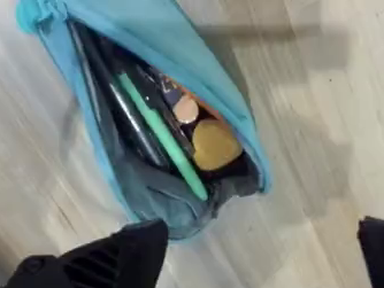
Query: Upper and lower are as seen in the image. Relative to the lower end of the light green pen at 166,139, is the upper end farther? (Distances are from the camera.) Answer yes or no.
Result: no
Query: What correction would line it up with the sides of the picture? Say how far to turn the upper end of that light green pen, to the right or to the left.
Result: turn it to the right by 34 degrees
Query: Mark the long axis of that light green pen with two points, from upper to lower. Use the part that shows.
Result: 121,73 and 207,199
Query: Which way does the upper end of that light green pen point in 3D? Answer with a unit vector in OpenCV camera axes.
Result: (-0.52, -0.81, -0.27)
